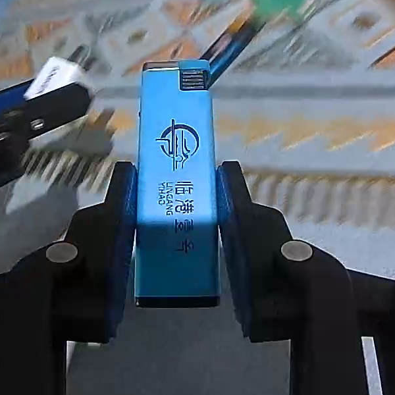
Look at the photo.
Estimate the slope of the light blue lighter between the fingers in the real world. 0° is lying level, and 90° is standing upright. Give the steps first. Ends: lower column 183, row 307; upper column 171, row 60
Axis, upper to lower (right, down, forward): (0.07, 0.95, -0.31)
Up: (-0.35, -0.42, -0.84)
Result: 9°
